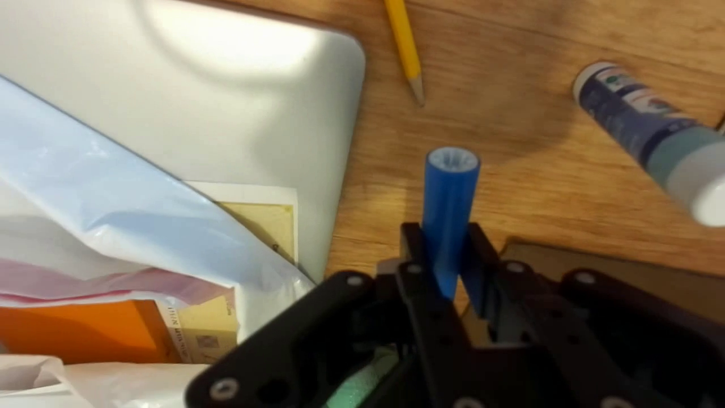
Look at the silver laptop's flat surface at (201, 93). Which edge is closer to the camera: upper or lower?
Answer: Upper.
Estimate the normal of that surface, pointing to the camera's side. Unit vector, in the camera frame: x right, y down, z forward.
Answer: (0.04, 0.57, -0.82)
